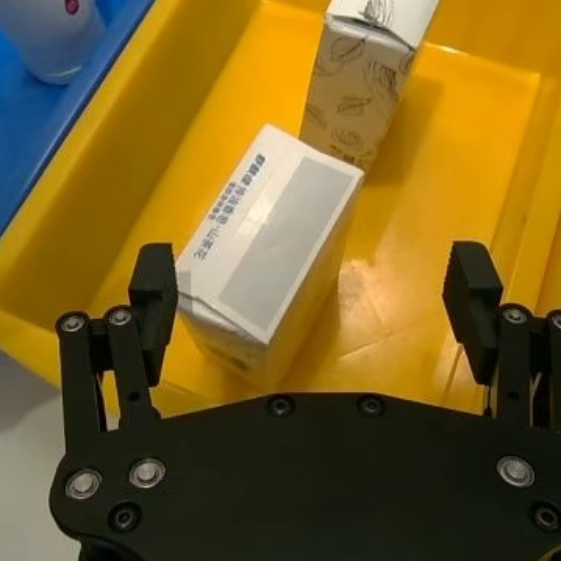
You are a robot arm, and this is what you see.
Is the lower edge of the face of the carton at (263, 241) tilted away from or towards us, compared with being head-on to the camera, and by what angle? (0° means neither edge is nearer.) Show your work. Normal (right, down, forward): (0.01, -0.30, -0.95)
Result: 21° towards us.
